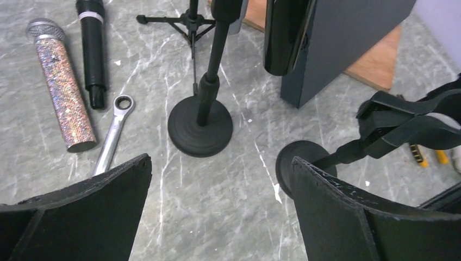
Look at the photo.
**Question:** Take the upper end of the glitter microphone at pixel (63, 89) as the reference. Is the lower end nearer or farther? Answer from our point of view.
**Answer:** nearer

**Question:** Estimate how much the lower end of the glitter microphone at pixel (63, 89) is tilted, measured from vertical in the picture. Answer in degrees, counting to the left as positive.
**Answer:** -18

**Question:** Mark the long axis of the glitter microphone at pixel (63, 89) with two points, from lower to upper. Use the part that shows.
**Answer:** (82, 151) and (39, 18)

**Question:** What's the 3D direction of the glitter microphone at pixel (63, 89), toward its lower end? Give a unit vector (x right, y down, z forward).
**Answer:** [0.43, 0.88, -0.21]

